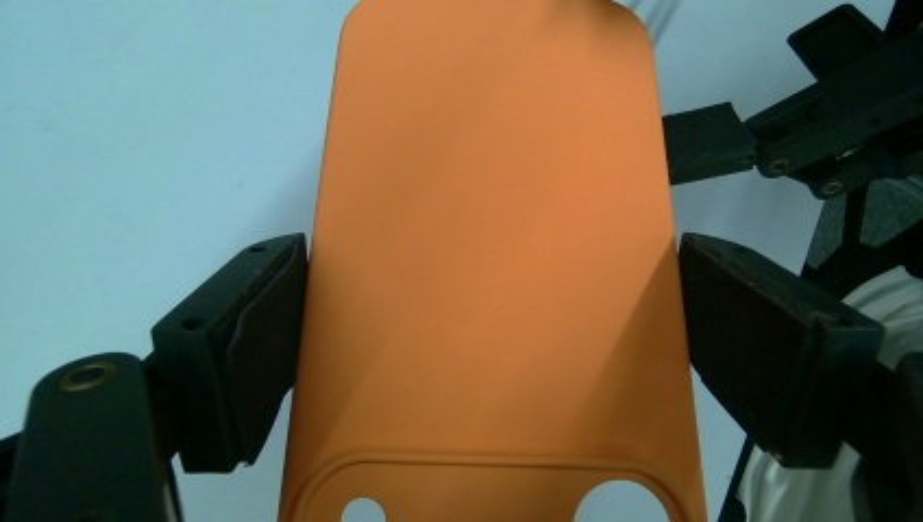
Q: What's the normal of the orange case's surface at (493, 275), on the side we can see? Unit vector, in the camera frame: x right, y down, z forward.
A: [0.04, -0.24, -0.97]
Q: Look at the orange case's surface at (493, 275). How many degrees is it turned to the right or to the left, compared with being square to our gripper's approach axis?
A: right by 3°
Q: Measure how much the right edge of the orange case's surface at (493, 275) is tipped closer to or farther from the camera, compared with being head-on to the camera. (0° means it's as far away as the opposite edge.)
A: farther by 6°
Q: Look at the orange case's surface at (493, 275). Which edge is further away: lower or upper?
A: upper
